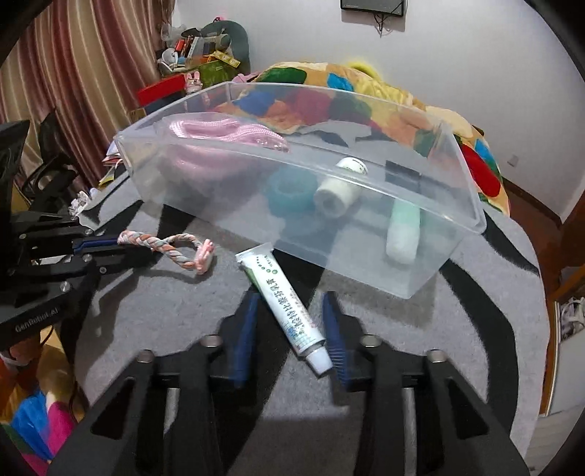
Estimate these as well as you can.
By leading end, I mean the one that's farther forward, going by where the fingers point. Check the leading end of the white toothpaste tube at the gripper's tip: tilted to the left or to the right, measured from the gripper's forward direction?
Left.
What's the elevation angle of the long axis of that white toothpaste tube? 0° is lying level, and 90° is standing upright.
5 deg.
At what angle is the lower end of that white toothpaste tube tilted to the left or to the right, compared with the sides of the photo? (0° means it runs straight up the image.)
Right by 31 deg.
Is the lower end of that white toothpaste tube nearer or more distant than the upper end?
Nearer.
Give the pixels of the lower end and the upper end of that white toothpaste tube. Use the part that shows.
x=327, y=372 and x=250, y=246
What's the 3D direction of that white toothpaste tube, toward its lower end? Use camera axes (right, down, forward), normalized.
(0.51, 0.71, -0.49)
